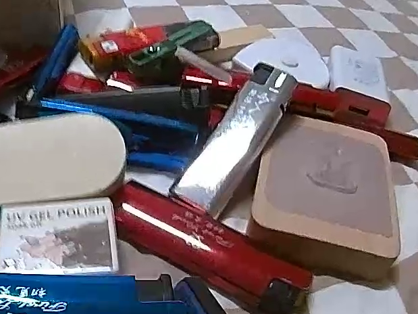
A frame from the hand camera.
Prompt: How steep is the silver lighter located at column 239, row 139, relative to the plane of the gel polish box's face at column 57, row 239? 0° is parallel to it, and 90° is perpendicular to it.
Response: 18°

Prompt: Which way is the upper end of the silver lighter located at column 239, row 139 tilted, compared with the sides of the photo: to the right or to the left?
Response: Right

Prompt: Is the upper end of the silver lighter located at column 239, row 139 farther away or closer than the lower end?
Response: Farther away

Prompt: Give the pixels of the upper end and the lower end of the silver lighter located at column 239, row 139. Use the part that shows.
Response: column 284, row 69 and column 190, row 208

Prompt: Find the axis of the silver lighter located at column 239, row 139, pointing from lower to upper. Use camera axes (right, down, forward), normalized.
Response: [0.55, -0.72, 0.42]

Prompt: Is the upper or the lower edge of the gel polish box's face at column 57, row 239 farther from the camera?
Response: Upper

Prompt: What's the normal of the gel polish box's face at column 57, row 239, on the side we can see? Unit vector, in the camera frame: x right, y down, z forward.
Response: [0.15, -0.72, -0.68]

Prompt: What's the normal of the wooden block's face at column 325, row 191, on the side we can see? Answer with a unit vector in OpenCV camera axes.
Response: [0.10, -0.73, -0.67]

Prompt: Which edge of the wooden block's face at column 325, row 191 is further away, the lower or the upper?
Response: Upper

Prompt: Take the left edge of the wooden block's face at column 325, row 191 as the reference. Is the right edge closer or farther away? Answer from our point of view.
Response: Farther away

